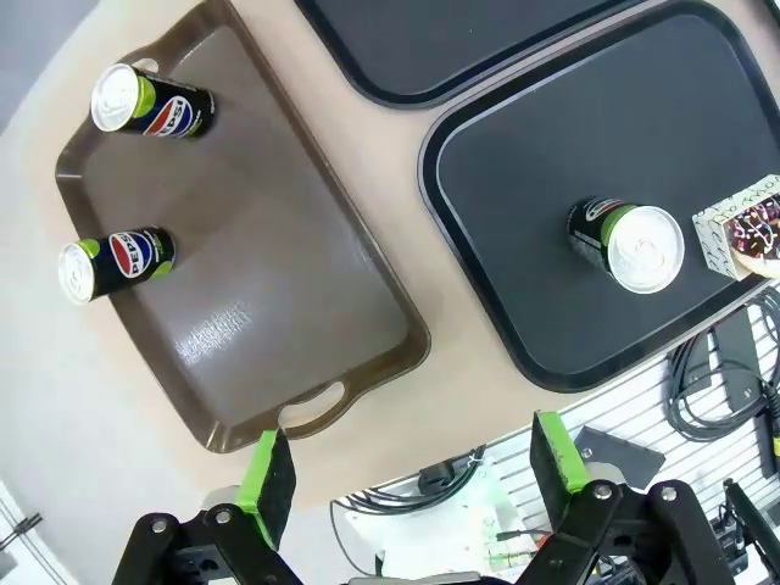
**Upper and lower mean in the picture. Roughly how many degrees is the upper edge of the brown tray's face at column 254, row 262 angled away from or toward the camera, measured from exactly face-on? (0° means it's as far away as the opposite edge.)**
12° toward the camera

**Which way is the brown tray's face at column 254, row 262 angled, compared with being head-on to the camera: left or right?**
left

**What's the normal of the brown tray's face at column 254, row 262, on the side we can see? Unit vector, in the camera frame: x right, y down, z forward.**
[-0.18, 0.25, -0.95]

